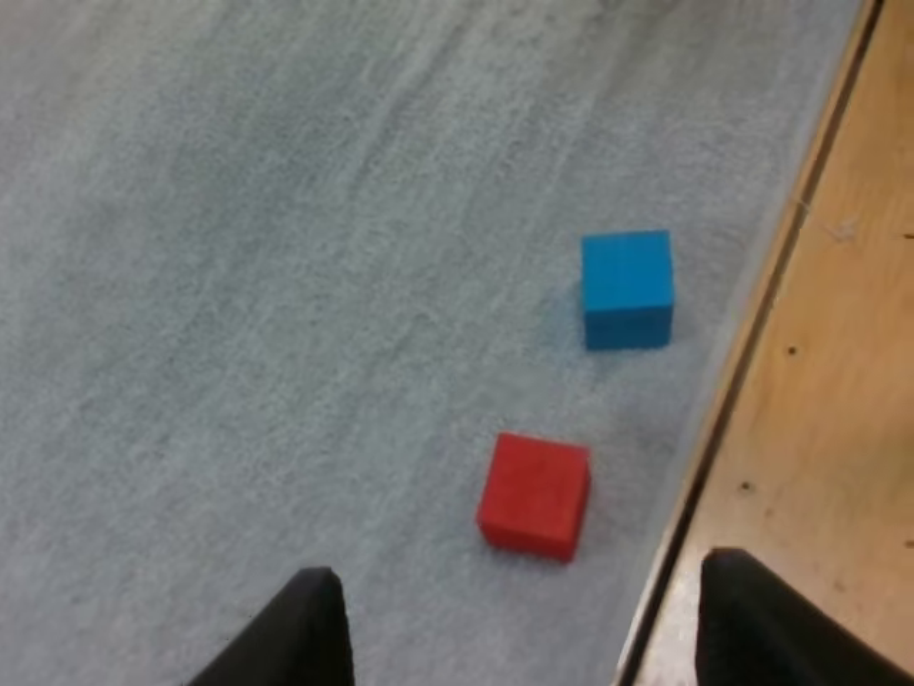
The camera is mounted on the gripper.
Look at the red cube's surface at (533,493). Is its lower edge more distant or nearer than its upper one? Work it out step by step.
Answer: Normal (right, down, forward): [-0.16, -0.41, -0.90]
Result: Nearer
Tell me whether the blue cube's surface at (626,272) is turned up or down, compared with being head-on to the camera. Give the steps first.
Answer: Normal (right, down, forward): [-0.24, -0.39, -0.89]
Result: Up
